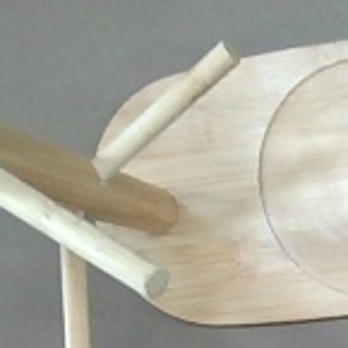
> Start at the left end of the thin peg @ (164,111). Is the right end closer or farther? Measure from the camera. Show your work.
Ends: right (234,50); left (96,172)
Axis, left to right (right, down, forward): x=0.73, y=-0.61, z=-0.31
Result: closer
